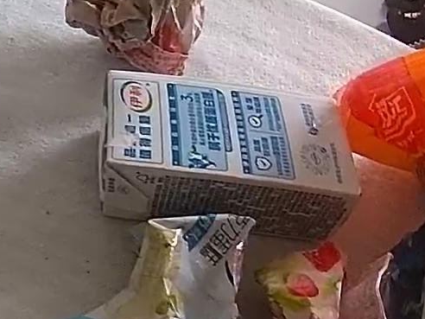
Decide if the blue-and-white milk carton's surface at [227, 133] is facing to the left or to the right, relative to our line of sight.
right

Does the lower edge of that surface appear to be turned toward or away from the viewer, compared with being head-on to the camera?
toward

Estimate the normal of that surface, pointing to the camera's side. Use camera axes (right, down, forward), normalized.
[0.22, -0.59, -0.77]

